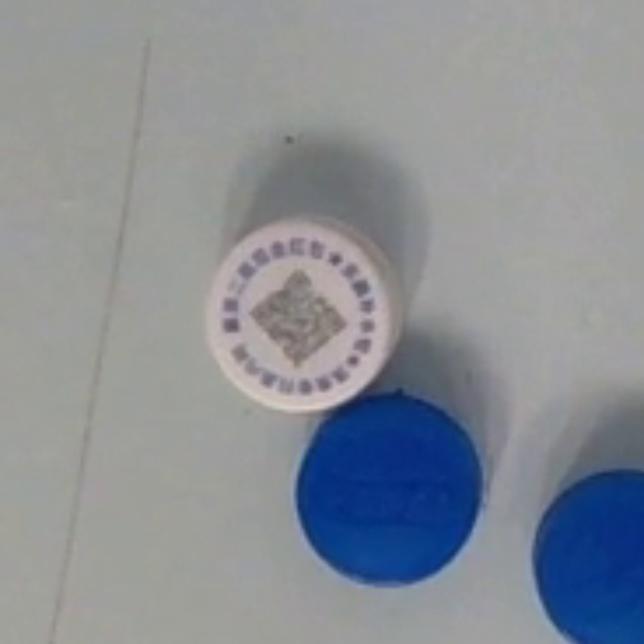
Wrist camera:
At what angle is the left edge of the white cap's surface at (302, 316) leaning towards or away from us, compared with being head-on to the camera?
away by 8 degrees

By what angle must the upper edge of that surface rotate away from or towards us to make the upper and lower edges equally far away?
turn it away from us by 4 degrees

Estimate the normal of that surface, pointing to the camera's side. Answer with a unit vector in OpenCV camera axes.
x=-0.13, y=0.08, z=-0.99

